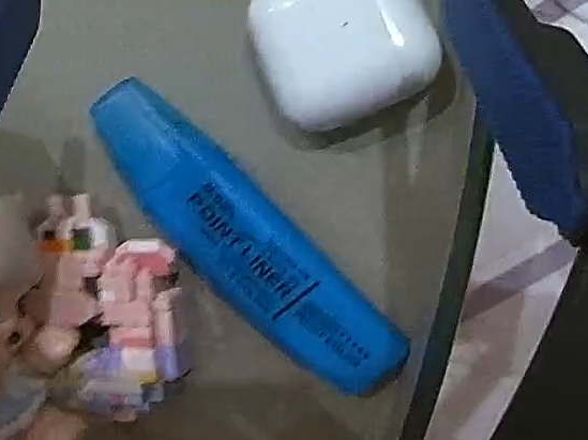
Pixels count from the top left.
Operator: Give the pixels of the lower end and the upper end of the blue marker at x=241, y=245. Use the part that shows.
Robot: x=391, y=380 and x=104, y=92
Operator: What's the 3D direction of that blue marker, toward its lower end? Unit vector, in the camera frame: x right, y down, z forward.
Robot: [0.69, 0.73, 0.03]
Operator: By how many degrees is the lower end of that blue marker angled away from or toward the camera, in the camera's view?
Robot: 0 deg
